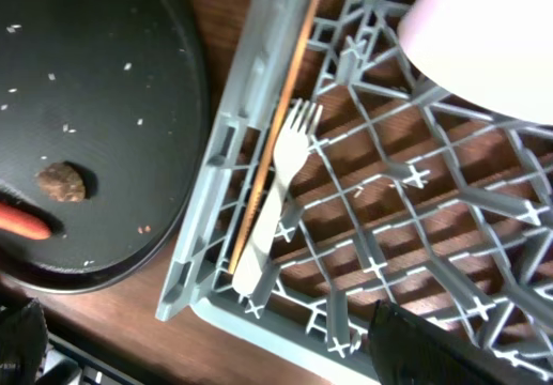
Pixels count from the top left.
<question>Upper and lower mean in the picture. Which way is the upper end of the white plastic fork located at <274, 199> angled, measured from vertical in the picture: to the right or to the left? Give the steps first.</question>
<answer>Ends: upper <307, 101>; lower <242, 294>
Result: right</answer>
